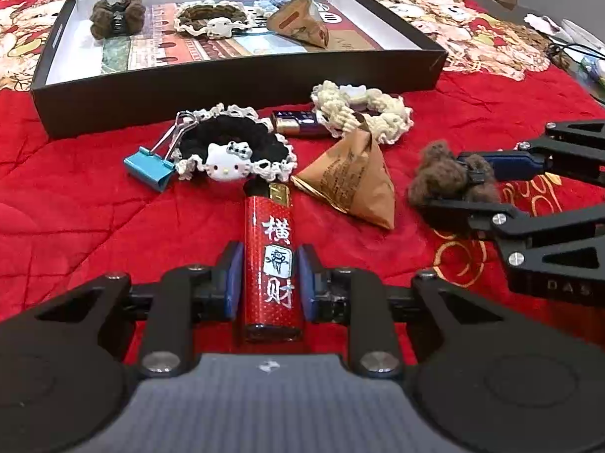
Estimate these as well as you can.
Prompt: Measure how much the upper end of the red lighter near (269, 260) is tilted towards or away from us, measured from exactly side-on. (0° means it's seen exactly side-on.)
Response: 39 degrees away from us.

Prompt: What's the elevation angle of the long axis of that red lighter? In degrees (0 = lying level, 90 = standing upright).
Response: 6 degrees.

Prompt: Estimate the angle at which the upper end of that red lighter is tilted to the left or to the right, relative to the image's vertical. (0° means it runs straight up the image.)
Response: 1 degree to the left.

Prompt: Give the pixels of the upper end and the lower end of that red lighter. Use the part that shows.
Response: (268, 178) and (270, 341)

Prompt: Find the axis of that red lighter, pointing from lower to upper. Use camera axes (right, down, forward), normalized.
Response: [-0.08, -0.74, 0.67]

